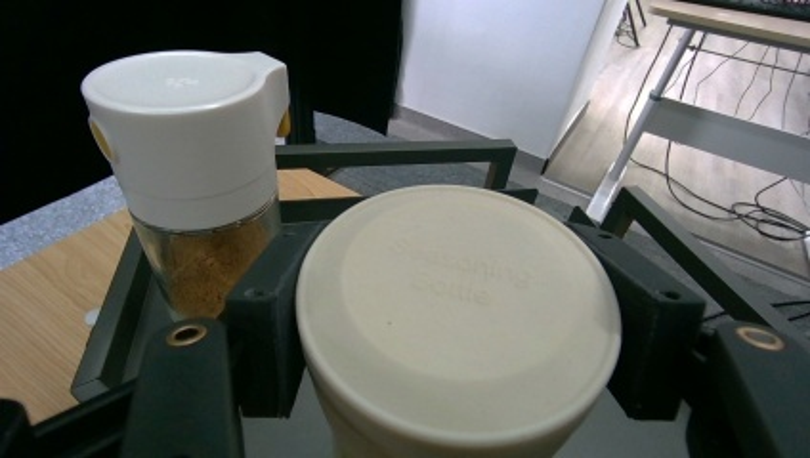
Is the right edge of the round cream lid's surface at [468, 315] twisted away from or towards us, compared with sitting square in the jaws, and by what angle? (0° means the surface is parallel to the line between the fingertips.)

2 degrees away.

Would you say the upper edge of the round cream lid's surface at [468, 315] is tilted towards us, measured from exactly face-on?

Nope.

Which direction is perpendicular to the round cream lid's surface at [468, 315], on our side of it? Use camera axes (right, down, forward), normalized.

x=0.04, y=-0.71, z=-0.70

